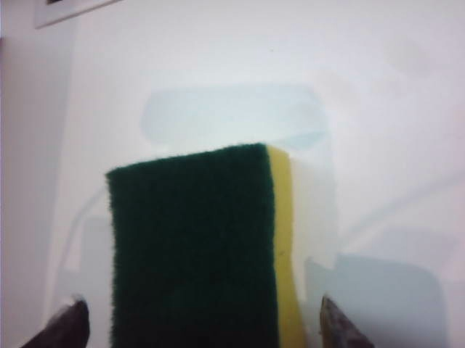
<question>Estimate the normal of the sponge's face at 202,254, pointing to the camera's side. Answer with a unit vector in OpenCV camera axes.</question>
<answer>(-0.42, -0.08, -0.90)</answer>
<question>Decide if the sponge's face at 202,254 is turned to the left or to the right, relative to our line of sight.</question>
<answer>left</answer>
